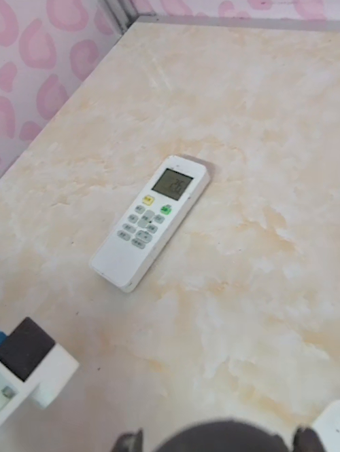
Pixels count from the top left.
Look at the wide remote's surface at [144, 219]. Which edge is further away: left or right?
The left edge
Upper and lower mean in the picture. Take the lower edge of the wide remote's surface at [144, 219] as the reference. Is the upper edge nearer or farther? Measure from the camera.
Farther
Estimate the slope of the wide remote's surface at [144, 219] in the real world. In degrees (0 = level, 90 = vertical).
2 degrees
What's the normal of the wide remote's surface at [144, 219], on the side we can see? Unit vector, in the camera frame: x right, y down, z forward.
(-0.42, -0.54, -0.73)
